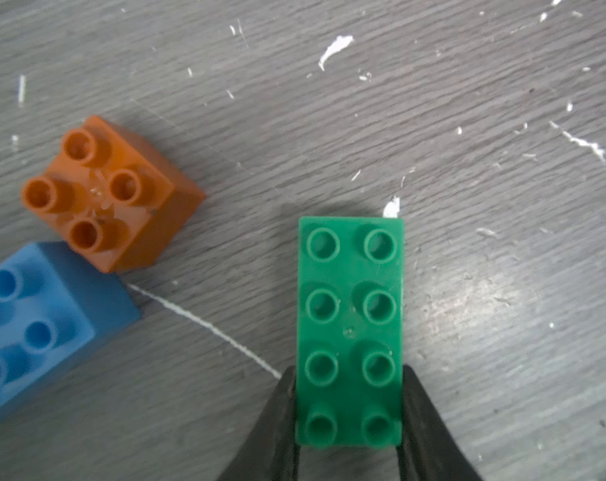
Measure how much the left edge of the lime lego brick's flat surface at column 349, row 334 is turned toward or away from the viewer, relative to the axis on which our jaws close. 0 degrees
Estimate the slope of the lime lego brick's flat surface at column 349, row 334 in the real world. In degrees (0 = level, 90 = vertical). 2 degrees
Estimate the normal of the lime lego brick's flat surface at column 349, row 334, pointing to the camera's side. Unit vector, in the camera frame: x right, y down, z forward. [-0.15, 0.03, -0.99]
